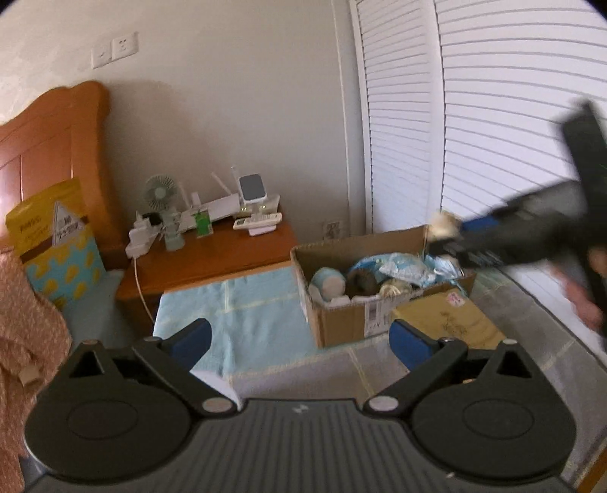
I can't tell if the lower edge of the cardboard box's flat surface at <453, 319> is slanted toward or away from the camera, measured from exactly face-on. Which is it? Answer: Toward.
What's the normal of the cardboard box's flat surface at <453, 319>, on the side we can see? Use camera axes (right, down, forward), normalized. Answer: (-0.09, -0.87, -0.49)
